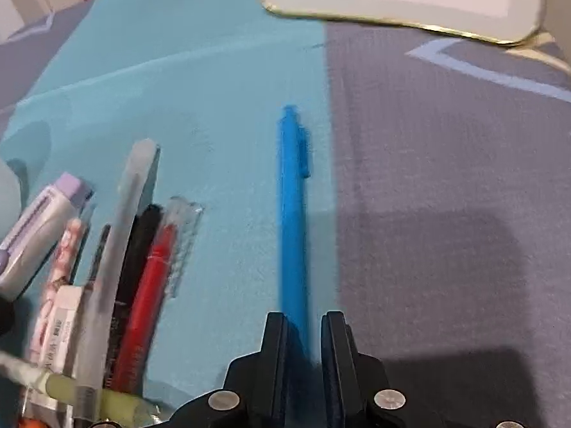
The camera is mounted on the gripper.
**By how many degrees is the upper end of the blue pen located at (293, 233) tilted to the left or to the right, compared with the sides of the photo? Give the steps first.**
Ends: upper (290, 106); lower (296, 360)
Result: left by 1°

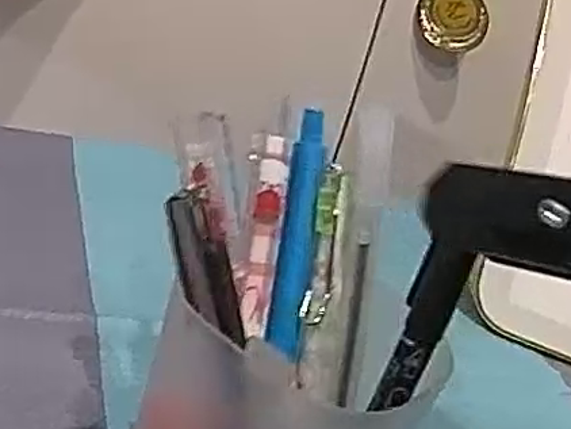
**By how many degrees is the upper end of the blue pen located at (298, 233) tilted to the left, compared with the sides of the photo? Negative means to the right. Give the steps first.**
Ends: upper (314, 107); lower (278, 359)
Result: -8

